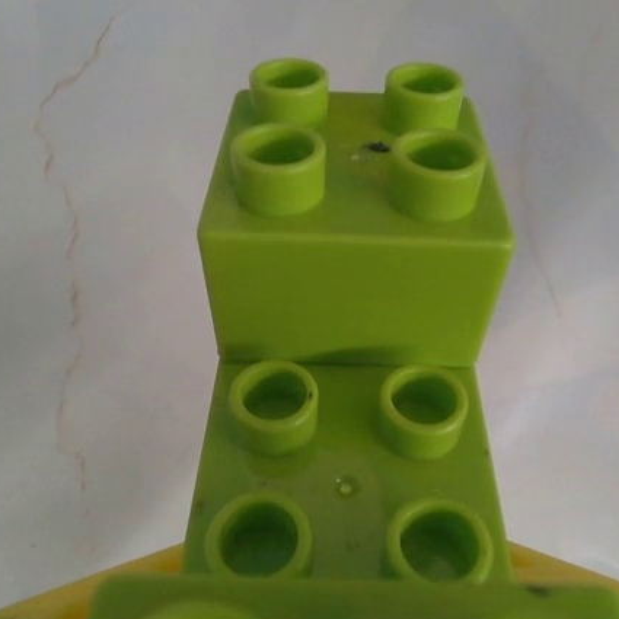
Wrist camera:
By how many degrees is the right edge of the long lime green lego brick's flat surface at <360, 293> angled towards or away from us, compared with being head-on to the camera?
Towards us by 1 deg.

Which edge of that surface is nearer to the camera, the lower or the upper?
The upper edge.

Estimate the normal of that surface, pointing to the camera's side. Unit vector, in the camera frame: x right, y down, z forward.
x=-0.08, y=0.66, z=-0.74

